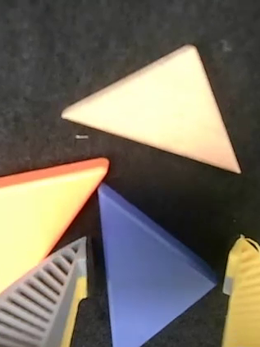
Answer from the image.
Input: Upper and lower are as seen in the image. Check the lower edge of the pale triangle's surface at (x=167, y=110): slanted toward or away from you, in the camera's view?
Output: away from me
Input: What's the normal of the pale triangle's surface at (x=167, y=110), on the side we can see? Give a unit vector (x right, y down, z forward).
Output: [0.00, 0.42, -0.91]
